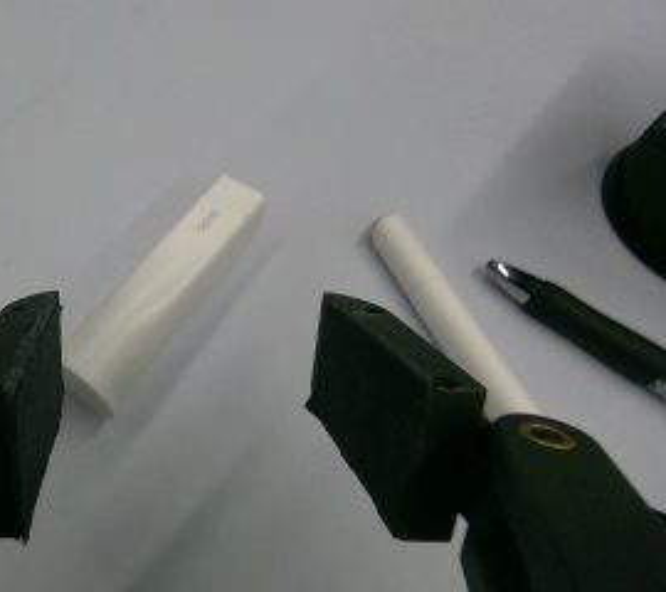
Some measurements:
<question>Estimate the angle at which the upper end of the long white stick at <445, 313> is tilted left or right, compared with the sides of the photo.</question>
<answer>36° left.</answer>
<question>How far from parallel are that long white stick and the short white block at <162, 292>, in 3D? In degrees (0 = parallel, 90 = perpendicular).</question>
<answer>55°.</answer>
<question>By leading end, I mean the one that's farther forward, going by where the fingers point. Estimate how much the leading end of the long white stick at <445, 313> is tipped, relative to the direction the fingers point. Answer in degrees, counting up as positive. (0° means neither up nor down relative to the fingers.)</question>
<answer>39</answer>
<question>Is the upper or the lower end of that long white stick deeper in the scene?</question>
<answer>The upper end.</answer>
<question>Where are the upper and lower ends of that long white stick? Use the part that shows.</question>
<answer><376, 219> and <522, 419></answer>
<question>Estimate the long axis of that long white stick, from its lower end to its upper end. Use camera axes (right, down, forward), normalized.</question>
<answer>[-0.46, -0.80, 0.39]</answer>
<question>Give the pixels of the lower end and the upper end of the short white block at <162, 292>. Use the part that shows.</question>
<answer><72, 396> and <253, 187></answer>
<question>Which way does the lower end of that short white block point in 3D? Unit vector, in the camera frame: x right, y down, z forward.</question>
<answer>[-0.43, 0.69, -0.58]</answer>
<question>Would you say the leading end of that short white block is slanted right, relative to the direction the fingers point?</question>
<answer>Yes.</answer>
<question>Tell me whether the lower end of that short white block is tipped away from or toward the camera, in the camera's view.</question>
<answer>Toward the camera.</answer>
